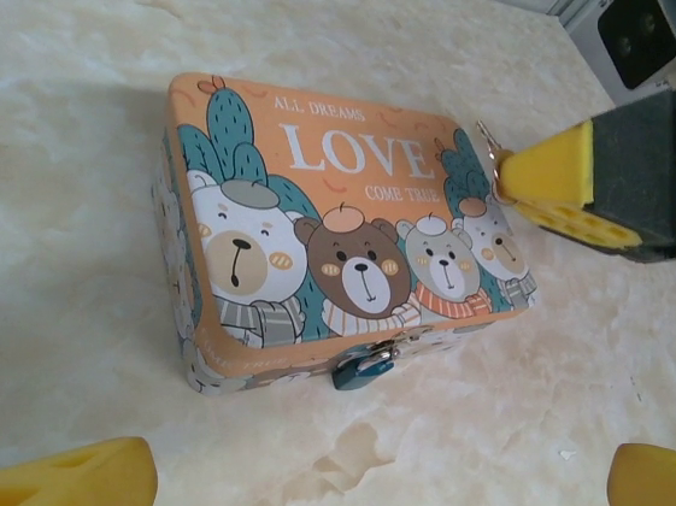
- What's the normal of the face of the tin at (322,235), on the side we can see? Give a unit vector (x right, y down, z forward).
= x=0.43, y=-0.49, z=-0.76
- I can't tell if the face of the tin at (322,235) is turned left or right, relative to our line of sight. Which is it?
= Right.
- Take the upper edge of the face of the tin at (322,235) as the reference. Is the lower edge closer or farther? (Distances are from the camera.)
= Closer.
